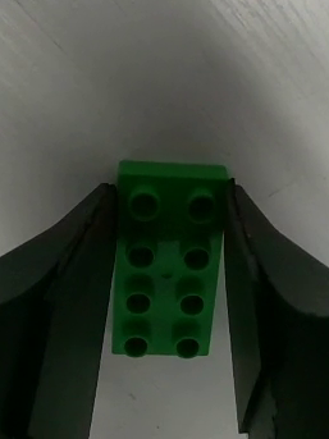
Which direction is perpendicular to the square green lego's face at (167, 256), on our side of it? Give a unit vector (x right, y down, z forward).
[0.02, 0.48, -0.88]

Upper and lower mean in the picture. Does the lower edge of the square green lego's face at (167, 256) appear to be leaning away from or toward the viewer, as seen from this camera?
away from the viewer

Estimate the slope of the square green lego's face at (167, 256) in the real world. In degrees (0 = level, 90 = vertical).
0°

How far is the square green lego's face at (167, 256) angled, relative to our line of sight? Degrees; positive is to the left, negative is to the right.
-2

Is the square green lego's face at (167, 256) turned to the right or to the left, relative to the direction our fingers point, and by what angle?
5° to the right

